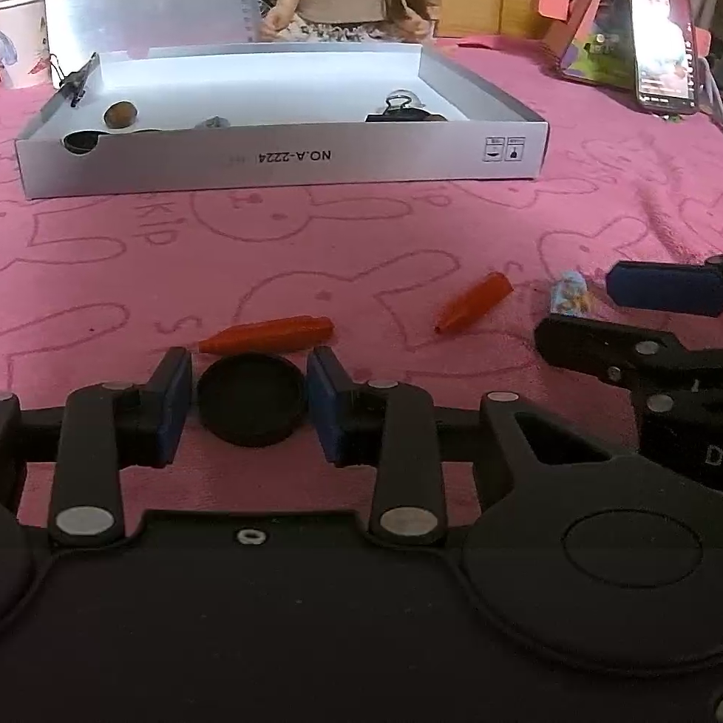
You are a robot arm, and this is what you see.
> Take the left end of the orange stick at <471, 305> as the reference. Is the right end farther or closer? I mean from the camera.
Farther.
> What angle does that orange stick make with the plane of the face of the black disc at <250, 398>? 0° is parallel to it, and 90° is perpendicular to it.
5°.
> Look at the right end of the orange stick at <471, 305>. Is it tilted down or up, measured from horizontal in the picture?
Up.
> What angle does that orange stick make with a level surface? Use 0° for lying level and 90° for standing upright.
2°.
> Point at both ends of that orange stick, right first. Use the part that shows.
<508, 280> and <434, 330>
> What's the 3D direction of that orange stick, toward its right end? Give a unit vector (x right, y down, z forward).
(0.74, -0.43, 0.51)
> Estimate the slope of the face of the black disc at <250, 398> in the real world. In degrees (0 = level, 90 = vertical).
10°.
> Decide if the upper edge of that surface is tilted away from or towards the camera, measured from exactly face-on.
Away.
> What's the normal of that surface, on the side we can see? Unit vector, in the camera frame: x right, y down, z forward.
(0.09, -0.58, -0.81)
